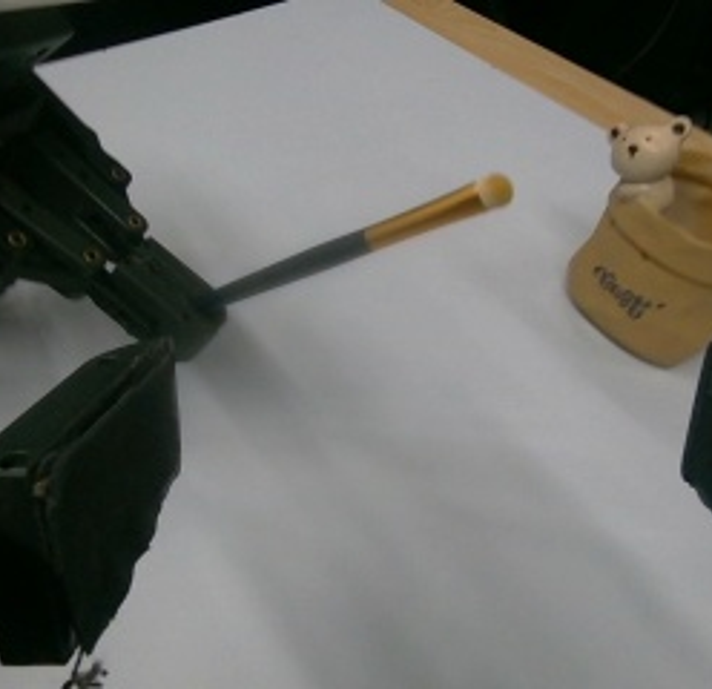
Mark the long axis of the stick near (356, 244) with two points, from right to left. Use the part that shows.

(512, 185) and (203, 303)

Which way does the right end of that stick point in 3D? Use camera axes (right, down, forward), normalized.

x=0.80, y=-0.22, z=-0.55

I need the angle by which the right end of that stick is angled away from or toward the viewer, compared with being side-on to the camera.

toward by 33°

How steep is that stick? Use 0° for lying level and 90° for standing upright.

35°

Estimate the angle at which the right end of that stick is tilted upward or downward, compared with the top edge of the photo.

up by 21°

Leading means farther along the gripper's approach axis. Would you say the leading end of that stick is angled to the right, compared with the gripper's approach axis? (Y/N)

N

